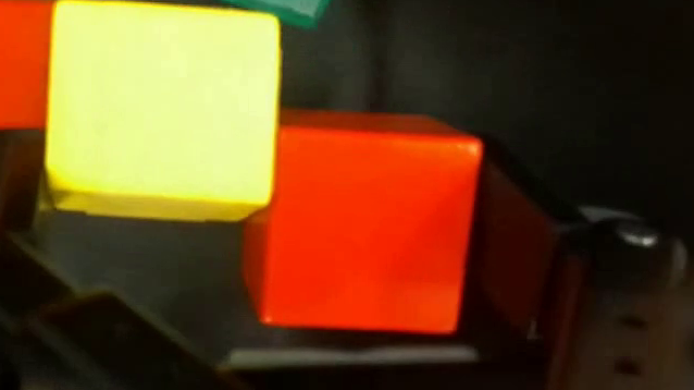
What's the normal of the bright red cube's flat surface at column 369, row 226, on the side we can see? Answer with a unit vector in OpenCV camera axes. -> [0.23, 0.26, -0.94]
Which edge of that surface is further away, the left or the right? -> The right edge.
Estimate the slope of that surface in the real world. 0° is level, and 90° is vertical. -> 4°.
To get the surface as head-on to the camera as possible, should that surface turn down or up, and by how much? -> Turn it 18° up.
